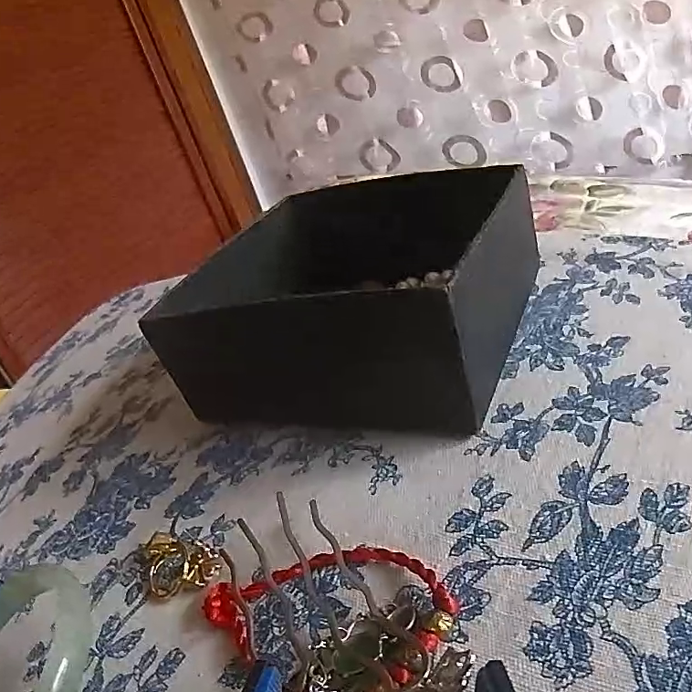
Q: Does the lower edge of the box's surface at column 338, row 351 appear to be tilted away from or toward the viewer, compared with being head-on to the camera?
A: away
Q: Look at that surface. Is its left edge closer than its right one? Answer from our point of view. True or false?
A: false
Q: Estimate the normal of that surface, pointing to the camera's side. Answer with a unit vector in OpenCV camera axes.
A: (-0.39, 0.58, -0.72)
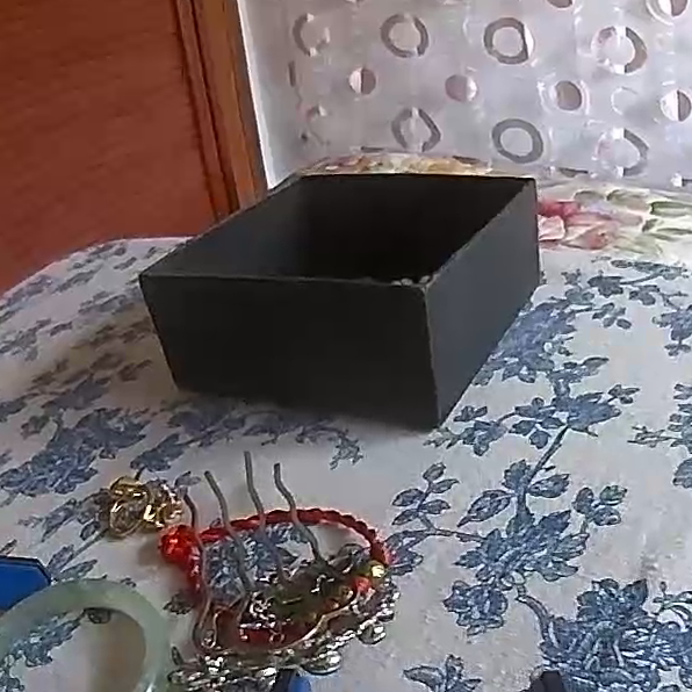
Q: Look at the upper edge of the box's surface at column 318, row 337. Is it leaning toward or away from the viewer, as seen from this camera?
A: toward
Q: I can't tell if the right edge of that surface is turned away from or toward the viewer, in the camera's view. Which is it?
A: toward
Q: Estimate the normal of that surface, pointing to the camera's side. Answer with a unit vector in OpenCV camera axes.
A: (-0.47, 0.49, -0.73)
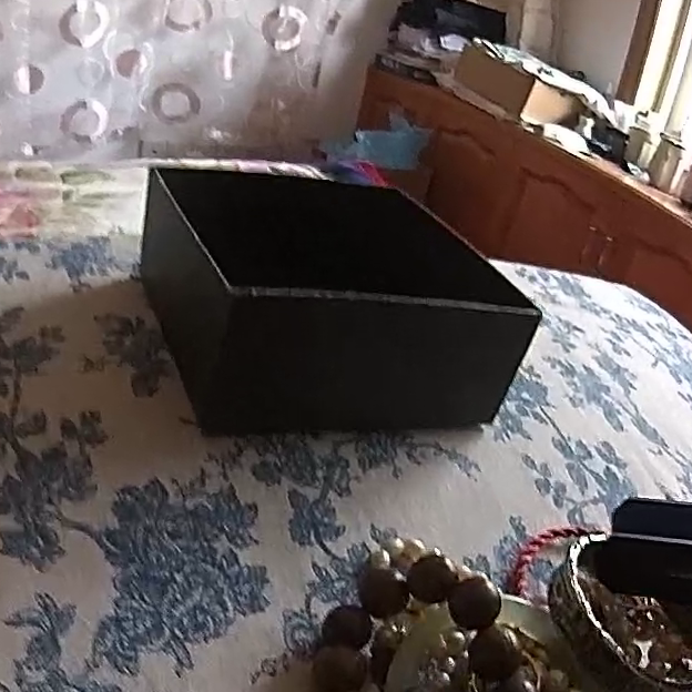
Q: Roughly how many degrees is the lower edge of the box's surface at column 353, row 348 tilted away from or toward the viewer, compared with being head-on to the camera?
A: away by 37 degrees
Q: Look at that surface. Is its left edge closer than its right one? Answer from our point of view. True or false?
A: true
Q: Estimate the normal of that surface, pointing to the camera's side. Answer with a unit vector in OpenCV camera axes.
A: (0.39, 0.55, -0.74)
